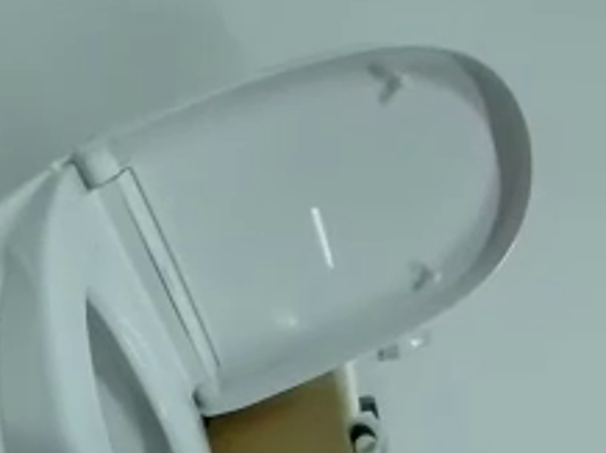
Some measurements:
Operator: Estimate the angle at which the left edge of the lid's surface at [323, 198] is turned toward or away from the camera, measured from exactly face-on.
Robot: 22° toward
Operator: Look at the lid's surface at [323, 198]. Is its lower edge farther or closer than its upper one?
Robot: farther
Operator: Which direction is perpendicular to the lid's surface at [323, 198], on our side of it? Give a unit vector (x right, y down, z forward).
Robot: (0.32, 0.28, -0.91)
